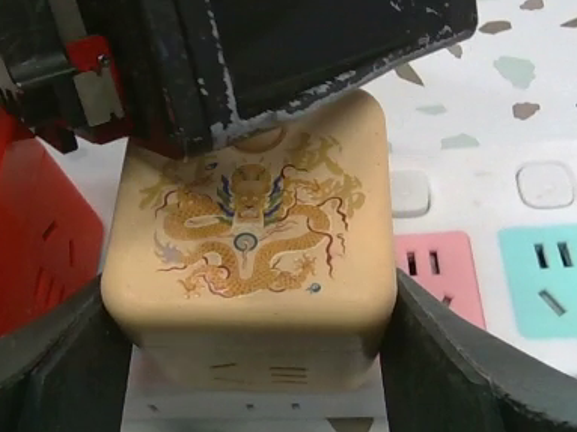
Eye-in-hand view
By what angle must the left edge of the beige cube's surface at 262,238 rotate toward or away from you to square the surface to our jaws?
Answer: Turn it toward me by 3°
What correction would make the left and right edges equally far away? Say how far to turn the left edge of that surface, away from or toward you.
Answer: Turn it toward me by 4°
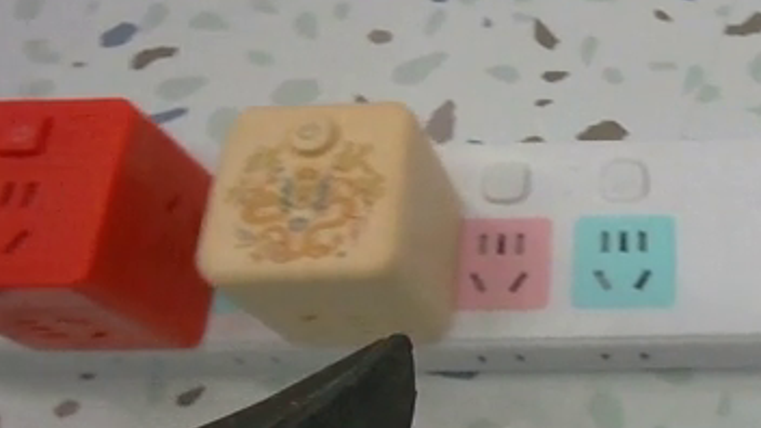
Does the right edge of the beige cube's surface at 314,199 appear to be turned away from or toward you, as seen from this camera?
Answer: Toward
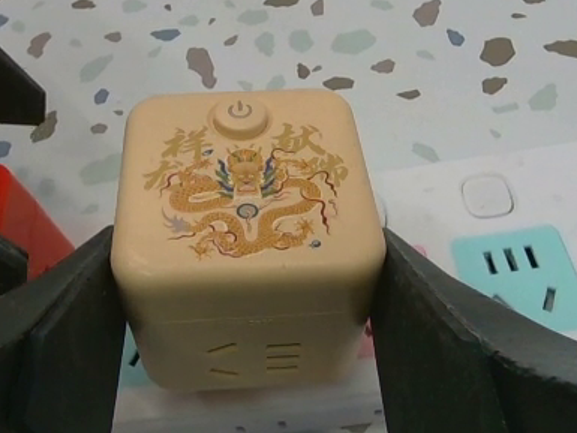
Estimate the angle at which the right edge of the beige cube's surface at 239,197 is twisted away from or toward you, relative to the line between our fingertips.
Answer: Toward by 1°
